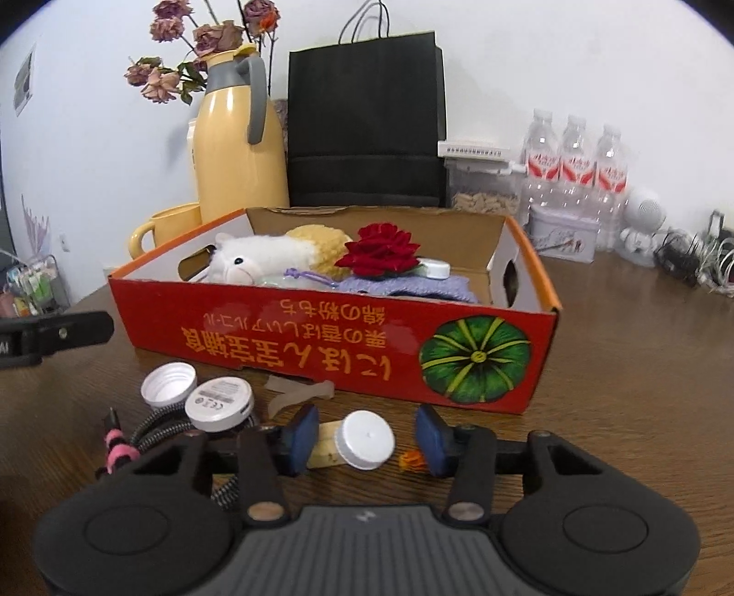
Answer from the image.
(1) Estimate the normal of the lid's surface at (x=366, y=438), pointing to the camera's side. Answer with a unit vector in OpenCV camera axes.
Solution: (0.35, -0.74, -0.58)
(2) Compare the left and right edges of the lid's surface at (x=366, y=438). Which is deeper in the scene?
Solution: right
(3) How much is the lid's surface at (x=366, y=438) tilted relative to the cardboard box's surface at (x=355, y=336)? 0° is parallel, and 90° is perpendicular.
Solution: 87°
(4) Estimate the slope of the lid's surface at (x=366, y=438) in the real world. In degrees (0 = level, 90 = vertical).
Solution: 25°
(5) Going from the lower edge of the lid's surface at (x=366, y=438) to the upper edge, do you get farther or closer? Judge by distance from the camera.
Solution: farther
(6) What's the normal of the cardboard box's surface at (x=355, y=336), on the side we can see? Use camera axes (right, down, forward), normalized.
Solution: (-0.26, 0.47, -0.85)
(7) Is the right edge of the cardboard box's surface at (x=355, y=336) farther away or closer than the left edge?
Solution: closer
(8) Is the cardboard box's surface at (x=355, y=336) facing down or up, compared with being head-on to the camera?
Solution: down
